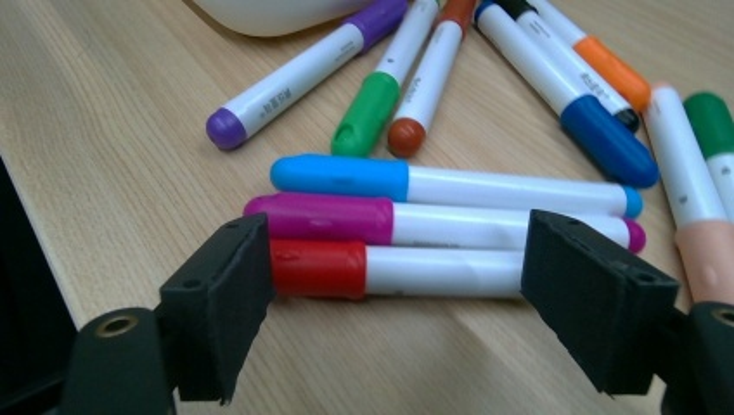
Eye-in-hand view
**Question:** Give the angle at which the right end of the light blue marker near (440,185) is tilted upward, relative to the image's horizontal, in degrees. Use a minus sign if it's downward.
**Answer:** -5

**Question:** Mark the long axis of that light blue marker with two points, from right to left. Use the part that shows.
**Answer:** (641,204) and (270,169)

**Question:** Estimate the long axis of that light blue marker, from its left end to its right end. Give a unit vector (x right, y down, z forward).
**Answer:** [0.99, 0.09, 0.06]

